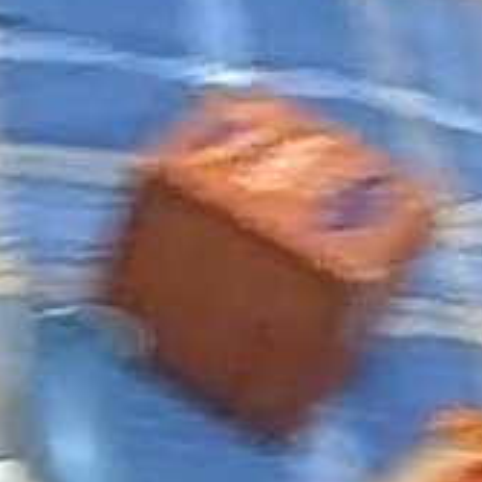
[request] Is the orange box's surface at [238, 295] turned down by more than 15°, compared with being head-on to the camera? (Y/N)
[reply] Y
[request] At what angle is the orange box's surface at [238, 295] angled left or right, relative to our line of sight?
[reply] Left by 26°
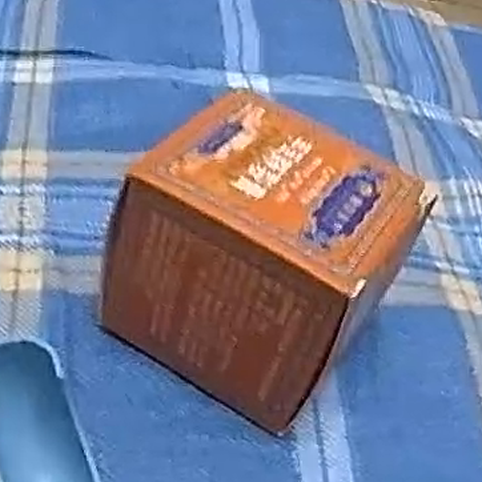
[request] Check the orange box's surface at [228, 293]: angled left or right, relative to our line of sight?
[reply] Left
